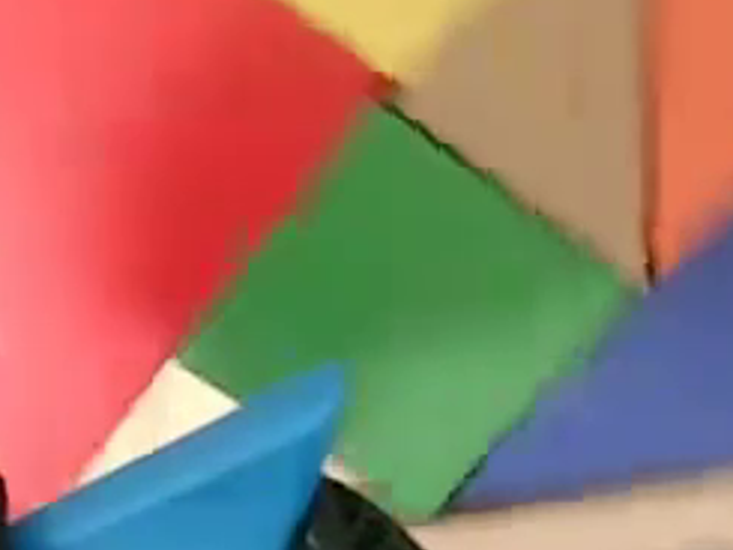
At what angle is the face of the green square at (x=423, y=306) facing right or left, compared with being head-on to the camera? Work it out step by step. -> Normal (right, down, forward): (0.09, 0.38, -0.92)
Result: right by 8°
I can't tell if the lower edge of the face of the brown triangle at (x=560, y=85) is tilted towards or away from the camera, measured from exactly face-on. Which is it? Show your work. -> Normal (right, down, forward): (0.10, 0.39, -0.92)
Result: away
